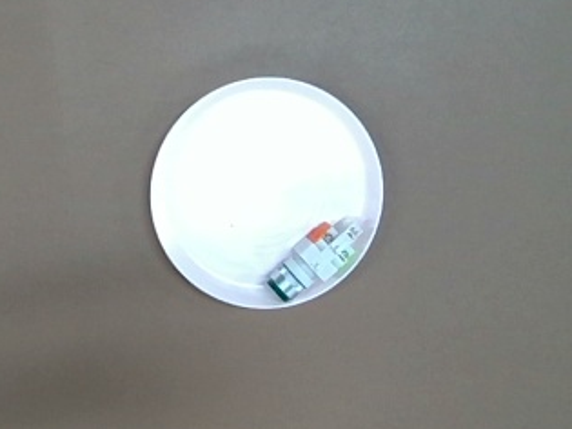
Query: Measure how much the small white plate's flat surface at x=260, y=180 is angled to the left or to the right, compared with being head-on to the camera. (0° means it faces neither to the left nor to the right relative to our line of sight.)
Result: 6 deg right
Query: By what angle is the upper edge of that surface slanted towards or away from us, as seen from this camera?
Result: 3 deg towards
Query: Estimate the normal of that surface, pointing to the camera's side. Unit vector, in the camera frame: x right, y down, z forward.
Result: [0.14, 0.11, -0.98]
